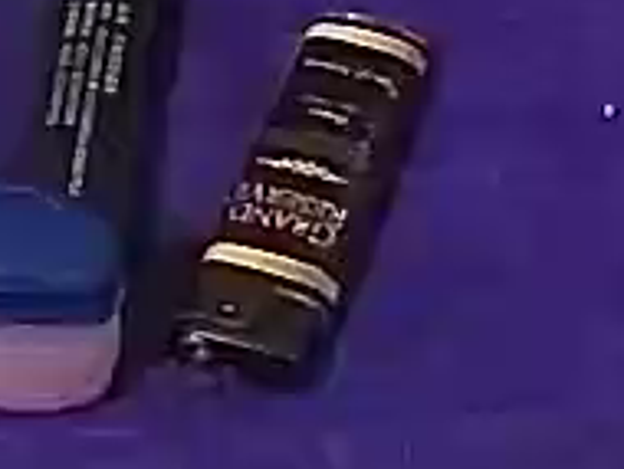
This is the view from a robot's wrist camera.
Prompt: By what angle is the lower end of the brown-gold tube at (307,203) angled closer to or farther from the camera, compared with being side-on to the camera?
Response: Closer to the camera by 39°.

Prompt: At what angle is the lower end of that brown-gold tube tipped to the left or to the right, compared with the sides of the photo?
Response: To the left by 23°.

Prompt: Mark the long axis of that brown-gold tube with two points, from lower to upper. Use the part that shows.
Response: (230,385) and (385,20)

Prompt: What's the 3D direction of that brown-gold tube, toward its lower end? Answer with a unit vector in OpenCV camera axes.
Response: x=-0.30, y=0.73, z=-0.61

